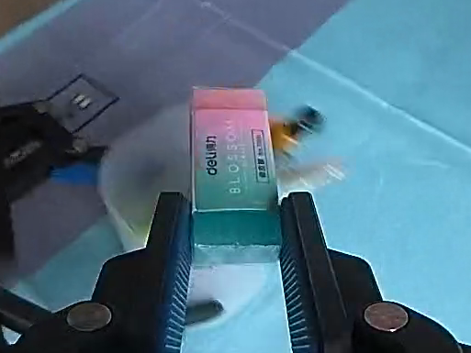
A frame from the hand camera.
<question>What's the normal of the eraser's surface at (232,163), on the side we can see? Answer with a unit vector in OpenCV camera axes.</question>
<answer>x=0.04, y=-0.52, z=-0.86</answer>
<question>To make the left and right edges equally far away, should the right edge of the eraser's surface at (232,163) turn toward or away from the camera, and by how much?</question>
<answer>turn it toward the camera by 2 deg</answer>
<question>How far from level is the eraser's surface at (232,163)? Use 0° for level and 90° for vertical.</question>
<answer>4 deg</answer>
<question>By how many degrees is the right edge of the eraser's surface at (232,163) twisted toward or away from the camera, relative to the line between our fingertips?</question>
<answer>away from the camera by 2 deg</answer>
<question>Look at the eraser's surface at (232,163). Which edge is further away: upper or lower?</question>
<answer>the upper edge</answer>
